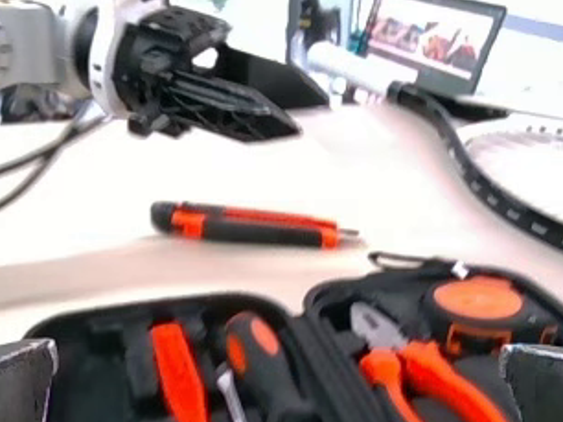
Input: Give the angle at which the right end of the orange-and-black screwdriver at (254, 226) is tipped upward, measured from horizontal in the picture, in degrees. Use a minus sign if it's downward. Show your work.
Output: Ends: right (358, 237); left (151, 215)
Result: -6
